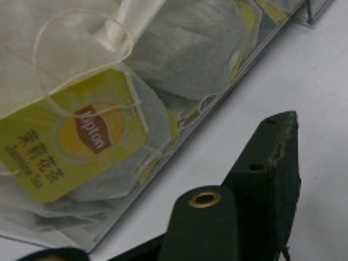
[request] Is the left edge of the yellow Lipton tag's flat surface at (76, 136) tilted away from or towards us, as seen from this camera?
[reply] Towards us.
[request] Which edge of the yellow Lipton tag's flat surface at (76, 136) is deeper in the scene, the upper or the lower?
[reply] The lower edge.
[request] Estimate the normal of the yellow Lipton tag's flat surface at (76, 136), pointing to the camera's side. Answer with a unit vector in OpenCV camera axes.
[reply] [0.62, 0.40, -0.67]
